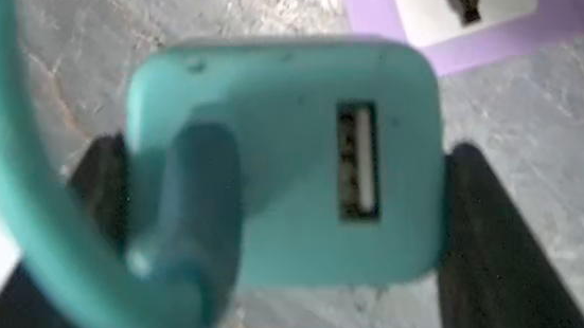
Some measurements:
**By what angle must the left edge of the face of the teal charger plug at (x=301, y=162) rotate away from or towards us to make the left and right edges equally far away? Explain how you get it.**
Normal (right, down, forward): (0.04, 0.22, -0.97)
Result: turn it 3° away from us

